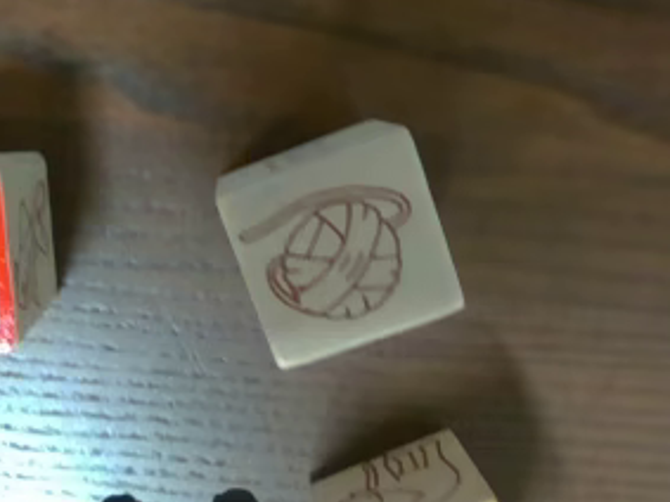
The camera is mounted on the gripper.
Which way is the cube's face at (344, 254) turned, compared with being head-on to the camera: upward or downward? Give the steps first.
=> Normal (right, down, forward): [0.13, 0.19, -0.97]
Result: Down
